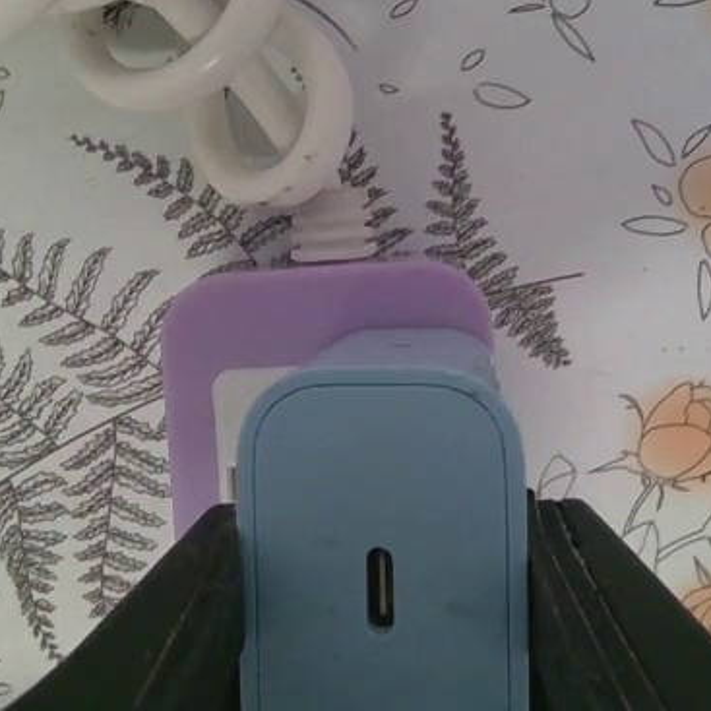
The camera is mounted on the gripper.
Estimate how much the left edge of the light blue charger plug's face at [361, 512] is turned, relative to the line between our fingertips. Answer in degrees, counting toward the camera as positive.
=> -1
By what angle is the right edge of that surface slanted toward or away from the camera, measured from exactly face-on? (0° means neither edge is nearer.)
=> 5° toward.
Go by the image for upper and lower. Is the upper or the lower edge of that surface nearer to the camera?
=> Upper.
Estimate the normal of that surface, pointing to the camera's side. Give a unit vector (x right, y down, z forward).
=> [-0.09, 0.10, -0.99]
